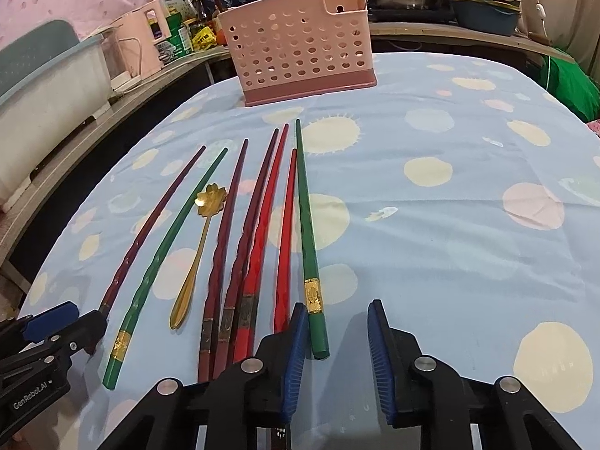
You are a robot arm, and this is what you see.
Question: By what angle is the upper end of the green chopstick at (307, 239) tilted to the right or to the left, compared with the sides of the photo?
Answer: To the left by 6 degrees.

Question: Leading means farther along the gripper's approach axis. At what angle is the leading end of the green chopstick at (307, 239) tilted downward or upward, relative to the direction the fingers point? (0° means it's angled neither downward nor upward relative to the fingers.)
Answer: Upward by 32 degrees.

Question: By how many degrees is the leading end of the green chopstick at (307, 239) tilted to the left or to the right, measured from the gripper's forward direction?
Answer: To the left by 10 degrees.

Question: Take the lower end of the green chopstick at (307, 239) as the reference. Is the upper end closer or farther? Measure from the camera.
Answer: Farther.

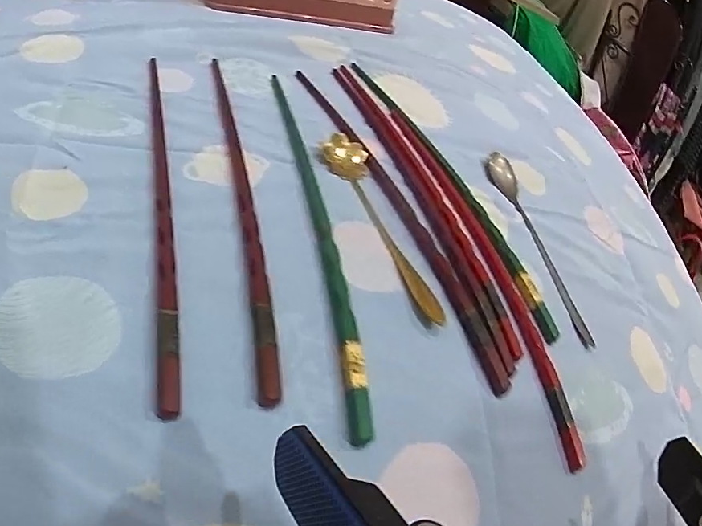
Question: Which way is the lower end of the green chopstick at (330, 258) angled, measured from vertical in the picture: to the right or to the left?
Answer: To the right.

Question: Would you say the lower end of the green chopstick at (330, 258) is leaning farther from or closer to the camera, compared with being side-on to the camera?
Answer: Closer to the camera.

